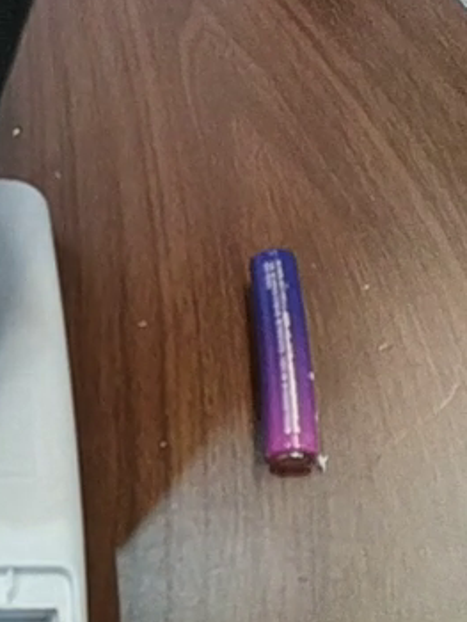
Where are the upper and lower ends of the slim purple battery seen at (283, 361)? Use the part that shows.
(268, 250) and (291, 473)
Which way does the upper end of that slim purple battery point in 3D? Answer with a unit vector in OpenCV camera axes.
[-0.07, -0.84, 0.54]
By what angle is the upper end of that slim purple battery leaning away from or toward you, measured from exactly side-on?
Away from me by 28 deg.
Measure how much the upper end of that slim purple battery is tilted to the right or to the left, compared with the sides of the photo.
To the left by 6 deg.
